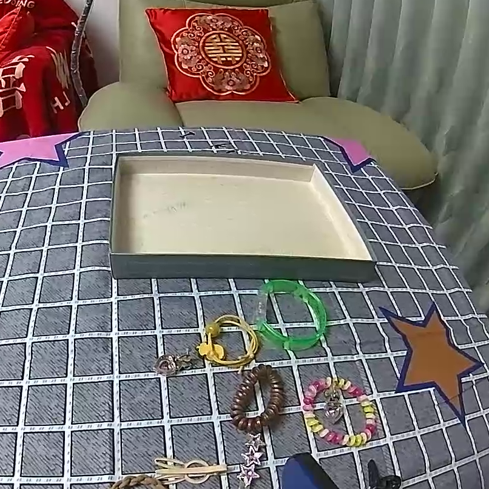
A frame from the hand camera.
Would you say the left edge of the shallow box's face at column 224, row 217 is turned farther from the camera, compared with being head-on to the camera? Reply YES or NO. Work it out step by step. Normal (right, down, forward): [0.19, -0.75, -0.63]
Result: NO
